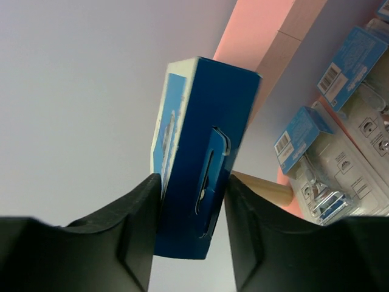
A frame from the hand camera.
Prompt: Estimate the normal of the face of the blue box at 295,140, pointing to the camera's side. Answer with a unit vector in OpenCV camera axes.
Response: (-0.94, -0.29, -0.20)

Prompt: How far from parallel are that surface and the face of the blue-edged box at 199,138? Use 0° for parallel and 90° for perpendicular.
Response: 85 degrees

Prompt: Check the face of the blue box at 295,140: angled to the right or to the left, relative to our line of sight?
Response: To the left

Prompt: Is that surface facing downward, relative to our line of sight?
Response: Nope

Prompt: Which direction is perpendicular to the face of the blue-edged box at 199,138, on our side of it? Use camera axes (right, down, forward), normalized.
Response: (0.02, 0.26, -0.96)

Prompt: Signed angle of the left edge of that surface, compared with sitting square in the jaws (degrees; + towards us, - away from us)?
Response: 1

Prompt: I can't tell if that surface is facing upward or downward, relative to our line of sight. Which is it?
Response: Downward

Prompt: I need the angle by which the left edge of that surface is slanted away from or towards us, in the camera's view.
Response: 2 degrees towards us

